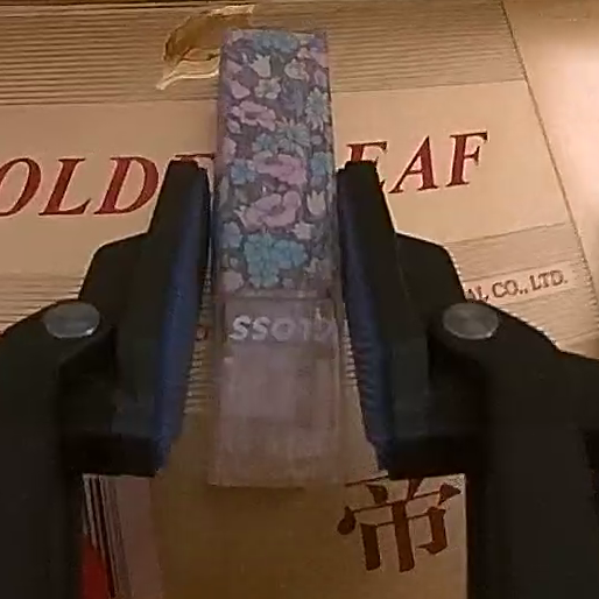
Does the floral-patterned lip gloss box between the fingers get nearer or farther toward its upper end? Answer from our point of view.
Farther
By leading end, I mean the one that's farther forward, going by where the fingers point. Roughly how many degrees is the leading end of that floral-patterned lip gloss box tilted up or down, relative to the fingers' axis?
38° up
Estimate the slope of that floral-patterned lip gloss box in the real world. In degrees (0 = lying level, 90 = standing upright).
3°
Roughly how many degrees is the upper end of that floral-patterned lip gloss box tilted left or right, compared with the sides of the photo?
2° left
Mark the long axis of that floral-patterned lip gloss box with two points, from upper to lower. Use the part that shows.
<270, 29> and <282, 485>
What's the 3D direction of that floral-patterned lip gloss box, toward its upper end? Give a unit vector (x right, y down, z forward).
(-0.04, -0.97, 0.22)
